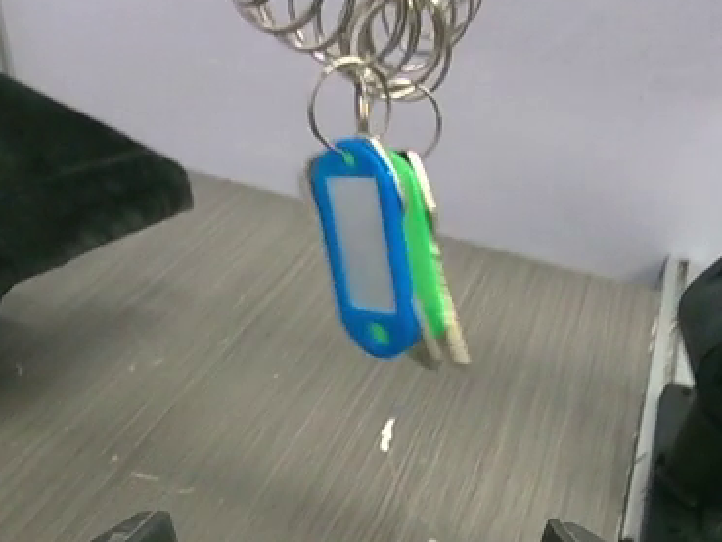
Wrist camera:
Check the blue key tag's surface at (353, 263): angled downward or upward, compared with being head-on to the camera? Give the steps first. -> Normal (right, down, forward): [-0.40, 0.29, -0.87]
Result: Down
